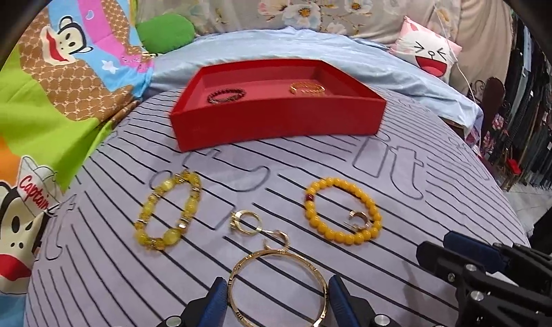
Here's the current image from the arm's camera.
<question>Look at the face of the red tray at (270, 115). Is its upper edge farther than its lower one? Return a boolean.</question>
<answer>False</answer>
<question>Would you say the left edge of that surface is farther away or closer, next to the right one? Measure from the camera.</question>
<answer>Closer.</answer>
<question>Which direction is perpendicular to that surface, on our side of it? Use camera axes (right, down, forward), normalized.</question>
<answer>x=0.17, y=0.65, z=-0.74</answer>
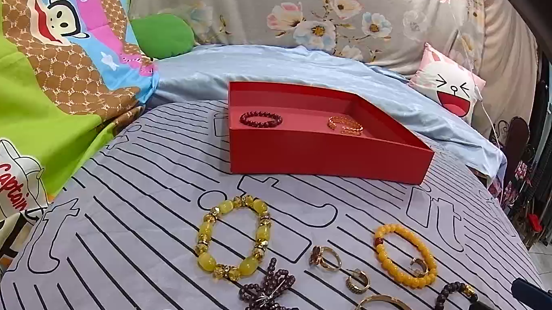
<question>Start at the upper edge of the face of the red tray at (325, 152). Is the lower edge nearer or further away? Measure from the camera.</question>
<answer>Further away.</answer>
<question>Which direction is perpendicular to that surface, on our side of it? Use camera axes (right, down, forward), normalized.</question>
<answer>x=0.15, y=0.51, z=-0.85</answer>
